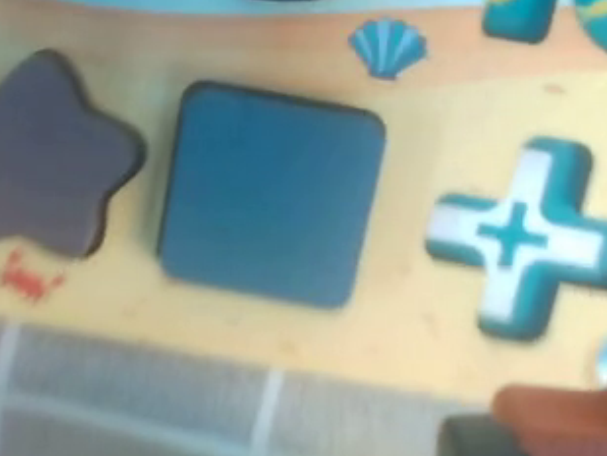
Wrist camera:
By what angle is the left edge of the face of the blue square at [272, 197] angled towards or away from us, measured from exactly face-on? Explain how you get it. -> Normal (right, down, forward): (0.04, 0.16, -0.99)
Result: 1 degree towards
